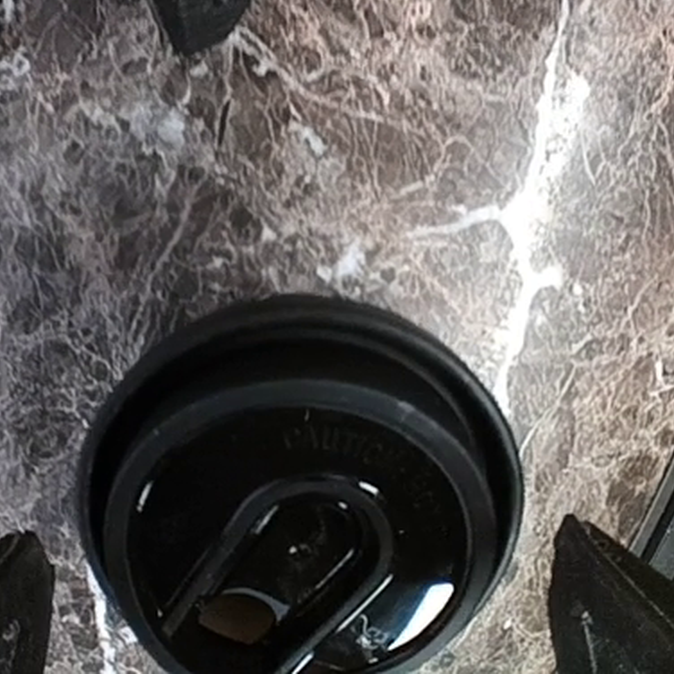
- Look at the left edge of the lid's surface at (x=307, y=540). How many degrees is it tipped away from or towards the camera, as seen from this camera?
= 2 degrees towards
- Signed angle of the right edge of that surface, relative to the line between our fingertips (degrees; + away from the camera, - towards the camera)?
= 0
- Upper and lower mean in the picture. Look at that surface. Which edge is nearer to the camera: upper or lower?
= upper
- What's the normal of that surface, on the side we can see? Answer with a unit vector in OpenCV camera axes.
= (0.07, 0.31, -0.95)
